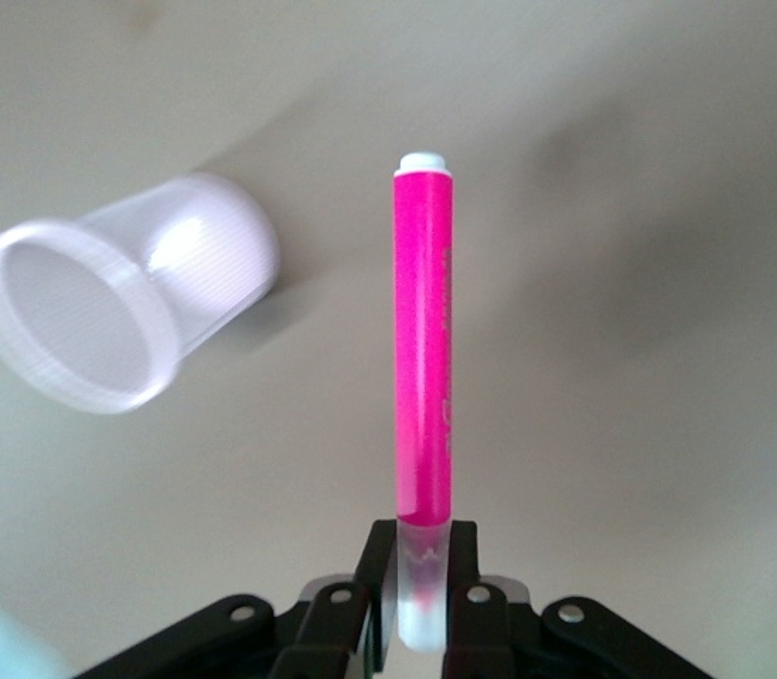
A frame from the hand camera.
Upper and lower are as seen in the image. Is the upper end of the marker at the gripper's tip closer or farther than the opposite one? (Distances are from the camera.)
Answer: Closer
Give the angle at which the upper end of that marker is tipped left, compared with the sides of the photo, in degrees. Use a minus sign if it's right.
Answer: -1
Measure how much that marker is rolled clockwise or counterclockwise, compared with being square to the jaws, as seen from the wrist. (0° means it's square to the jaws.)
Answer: 3° clockwise
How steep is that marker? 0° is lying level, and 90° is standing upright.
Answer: 24°
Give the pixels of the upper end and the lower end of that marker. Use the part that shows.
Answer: x=427, y=153 and x=419, y=650
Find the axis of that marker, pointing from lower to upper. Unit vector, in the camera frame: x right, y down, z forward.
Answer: (0.01, -0.99, -0.13)
